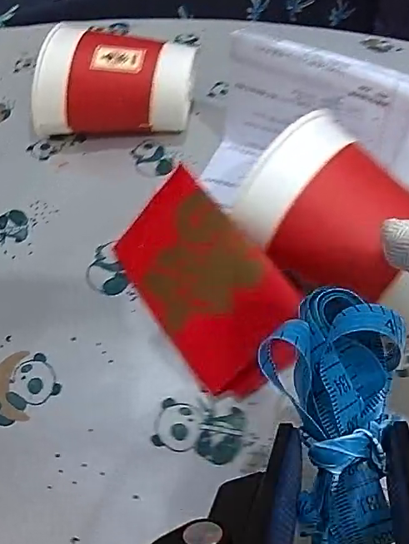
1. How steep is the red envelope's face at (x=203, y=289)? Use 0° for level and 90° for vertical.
50 deg.
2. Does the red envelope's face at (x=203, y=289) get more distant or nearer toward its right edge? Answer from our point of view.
Nearer.
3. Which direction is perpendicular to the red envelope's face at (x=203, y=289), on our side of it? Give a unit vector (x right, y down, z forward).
x=-0.66, y=-0.08, z=-0.75
